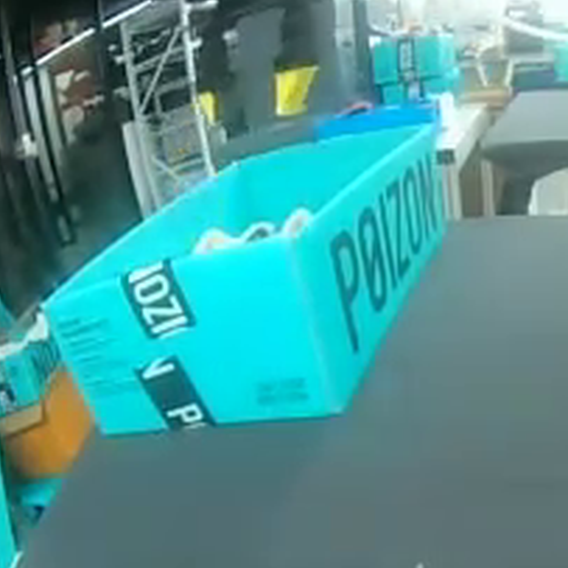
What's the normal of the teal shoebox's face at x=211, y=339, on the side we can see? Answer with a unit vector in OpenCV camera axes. [-0.38, 0.43, -0.82]
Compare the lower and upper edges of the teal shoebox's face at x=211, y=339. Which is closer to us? the upper edge
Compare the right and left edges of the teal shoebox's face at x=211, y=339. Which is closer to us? the right edge
